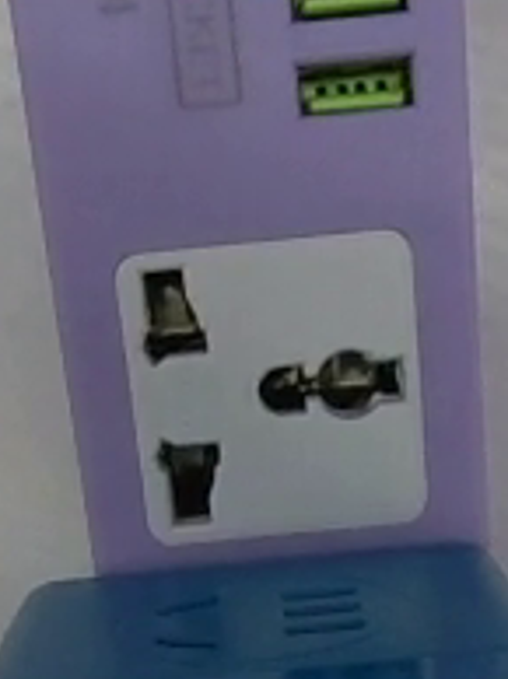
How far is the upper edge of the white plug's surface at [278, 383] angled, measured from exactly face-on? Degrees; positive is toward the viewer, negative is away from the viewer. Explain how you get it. Normal (right, down, forward): x=-0.03, y=0.04, z=-1.00
Result: 4
